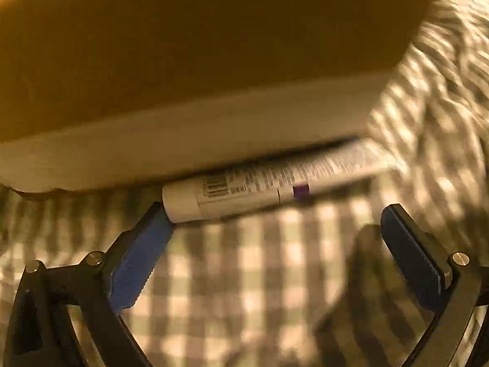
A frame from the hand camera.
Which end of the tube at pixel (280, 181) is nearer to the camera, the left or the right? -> left
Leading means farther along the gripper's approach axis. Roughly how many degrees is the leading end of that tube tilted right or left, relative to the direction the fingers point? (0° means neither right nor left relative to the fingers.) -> right by 73 degrees
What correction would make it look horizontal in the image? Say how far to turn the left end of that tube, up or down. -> turn it up by 14 degrees
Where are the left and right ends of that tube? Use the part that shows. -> (163, 206) and (394, 148)
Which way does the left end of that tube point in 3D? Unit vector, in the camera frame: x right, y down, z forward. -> [-0.97, 0.23, -0.11]
